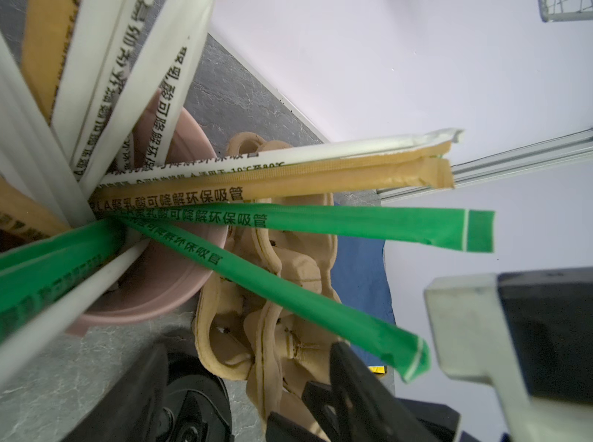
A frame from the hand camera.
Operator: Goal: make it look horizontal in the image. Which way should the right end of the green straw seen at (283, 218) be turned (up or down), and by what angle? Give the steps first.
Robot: Ends: right (494, 228); left (117, 211)
Result: turn it 3° up
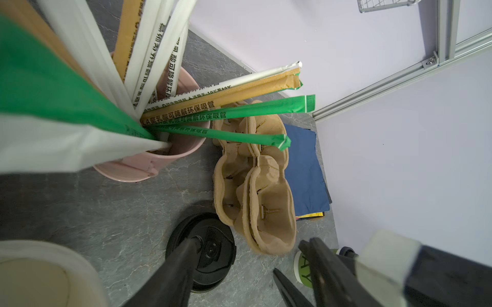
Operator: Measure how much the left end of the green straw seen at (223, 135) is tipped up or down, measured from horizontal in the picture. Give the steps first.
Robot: Ends: left (148, 125); right (290, 144)
Result: 8° up
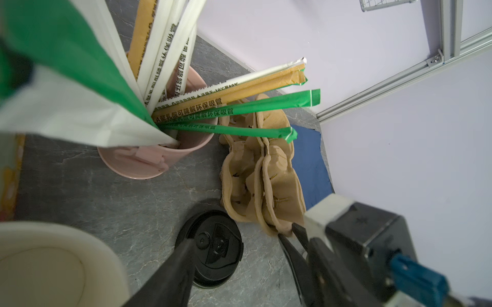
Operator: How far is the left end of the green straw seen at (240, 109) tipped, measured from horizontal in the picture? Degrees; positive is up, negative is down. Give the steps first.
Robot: Ends: left (160, 121); right (320, 96)
Result: -9
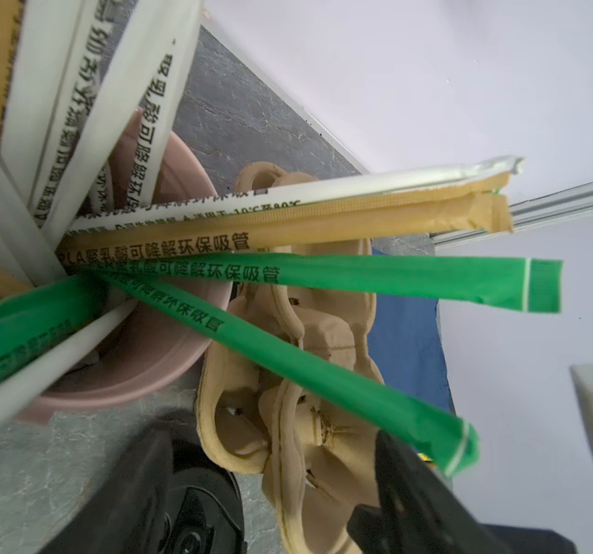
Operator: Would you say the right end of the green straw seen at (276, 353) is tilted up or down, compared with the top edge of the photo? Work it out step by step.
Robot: Ends: right (478, 455); left (105, 266)
Result: down
